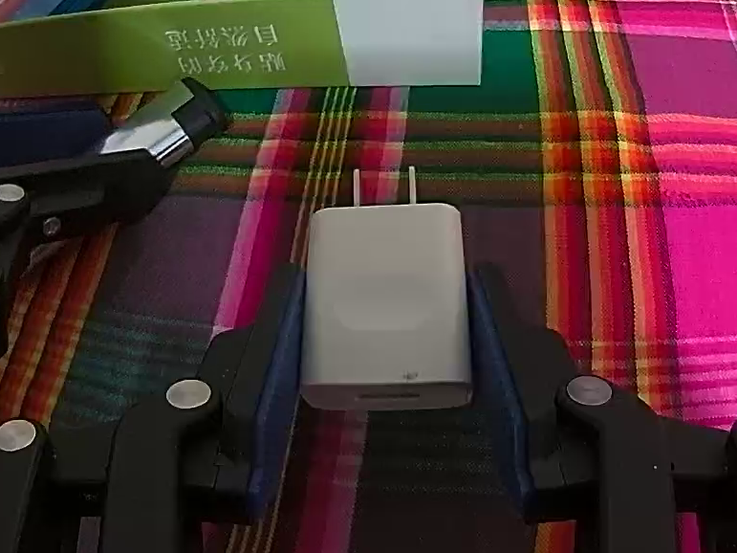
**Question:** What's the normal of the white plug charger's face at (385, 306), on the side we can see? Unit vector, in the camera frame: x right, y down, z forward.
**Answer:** x=-0.11, y=-0.42, z=-0.90

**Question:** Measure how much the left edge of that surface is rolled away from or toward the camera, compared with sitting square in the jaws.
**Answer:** 5 degrees away

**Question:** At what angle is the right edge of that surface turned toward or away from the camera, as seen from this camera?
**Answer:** 5 degrees toward

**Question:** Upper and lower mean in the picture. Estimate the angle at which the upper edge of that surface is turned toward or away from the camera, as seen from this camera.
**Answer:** 22 degrees away

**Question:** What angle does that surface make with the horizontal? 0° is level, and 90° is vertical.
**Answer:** 1 degree

